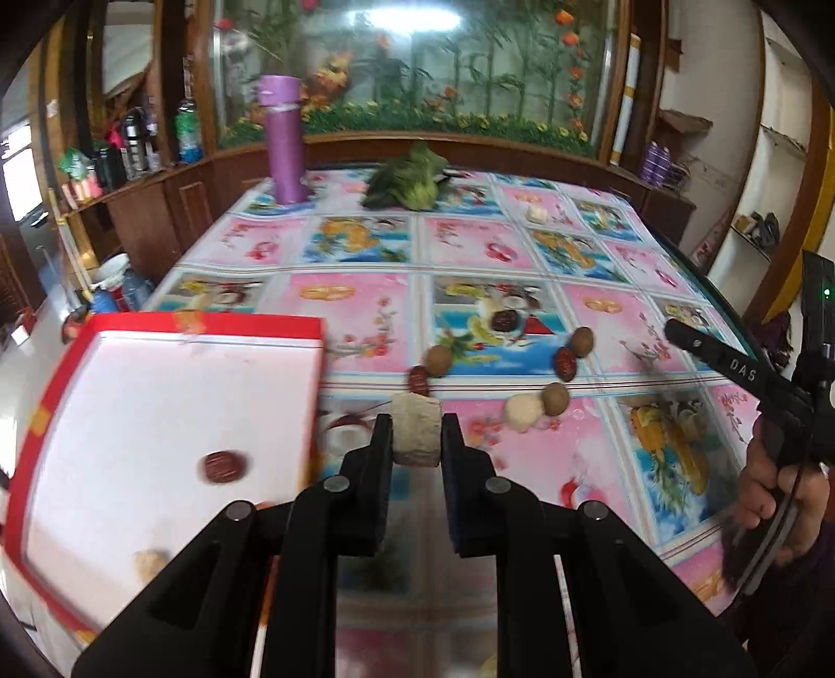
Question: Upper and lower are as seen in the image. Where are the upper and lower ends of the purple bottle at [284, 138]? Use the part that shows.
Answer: [279, 72] and [291, 205]

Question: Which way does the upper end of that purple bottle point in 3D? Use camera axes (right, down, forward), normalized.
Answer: (0.05, -0.70, -0.71)

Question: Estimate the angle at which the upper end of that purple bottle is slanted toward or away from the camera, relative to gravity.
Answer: toward by 1 degree

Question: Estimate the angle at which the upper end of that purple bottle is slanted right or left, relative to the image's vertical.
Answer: left by 5 degrees

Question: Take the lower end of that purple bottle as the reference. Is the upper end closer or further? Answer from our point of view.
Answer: closer

